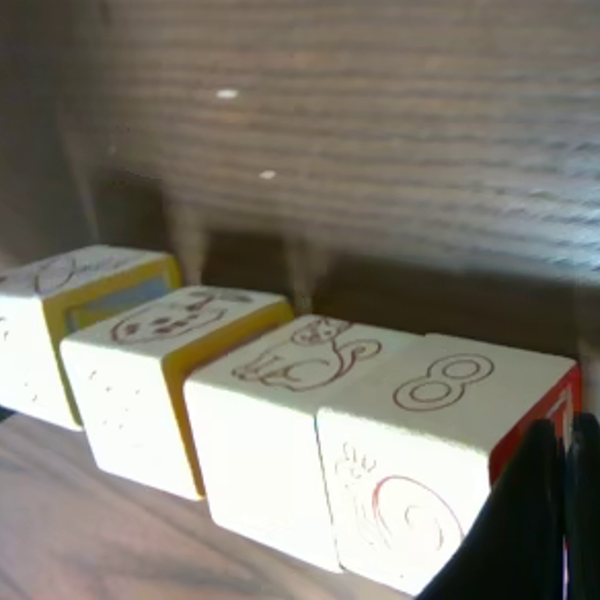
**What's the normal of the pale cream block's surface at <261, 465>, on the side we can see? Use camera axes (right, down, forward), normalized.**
[-0.68, 0.36, -0.64]

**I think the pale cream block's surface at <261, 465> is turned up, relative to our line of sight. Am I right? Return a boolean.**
False

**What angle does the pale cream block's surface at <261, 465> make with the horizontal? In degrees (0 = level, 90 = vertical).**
2 deg

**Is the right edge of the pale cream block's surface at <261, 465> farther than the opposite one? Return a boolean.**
False

